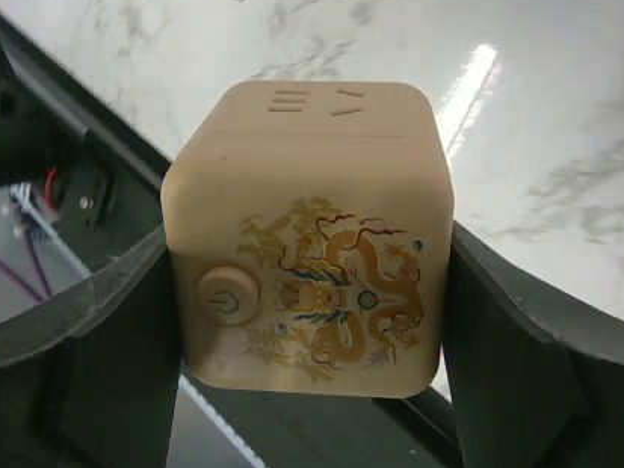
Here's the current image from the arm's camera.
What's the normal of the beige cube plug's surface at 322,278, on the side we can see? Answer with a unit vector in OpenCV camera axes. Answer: [-0.08, 0.47, -0.88]
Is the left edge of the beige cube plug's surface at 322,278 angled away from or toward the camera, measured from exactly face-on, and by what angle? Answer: 4° away from the camera
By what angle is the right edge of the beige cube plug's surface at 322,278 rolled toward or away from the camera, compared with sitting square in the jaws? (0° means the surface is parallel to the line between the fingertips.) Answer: 4° toward the camera
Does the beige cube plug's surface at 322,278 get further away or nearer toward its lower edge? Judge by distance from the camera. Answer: Further away
